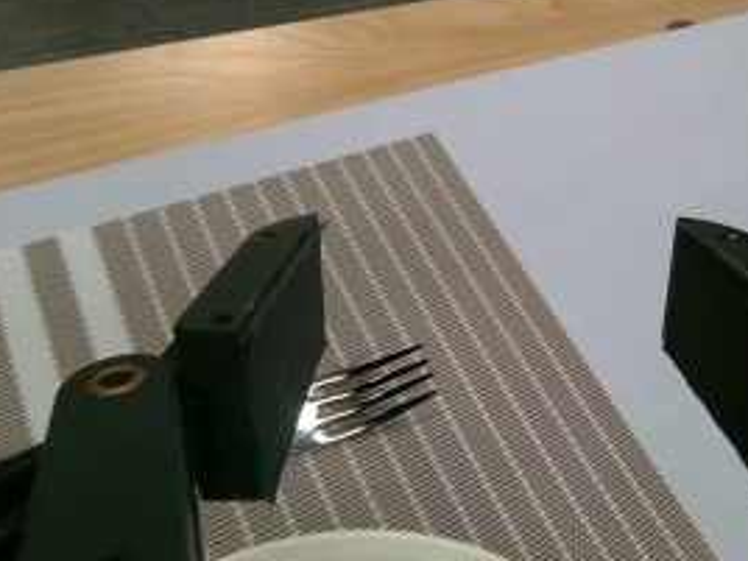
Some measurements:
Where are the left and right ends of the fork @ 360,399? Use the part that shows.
287,434 and 429,366

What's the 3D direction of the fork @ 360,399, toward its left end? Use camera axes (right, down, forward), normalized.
[-0.86, 0.31, -0.41]

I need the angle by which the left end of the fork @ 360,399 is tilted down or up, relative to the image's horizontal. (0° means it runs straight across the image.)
26 deg down.

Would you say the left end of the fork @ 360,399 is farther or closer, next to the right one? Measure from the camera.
Closer.

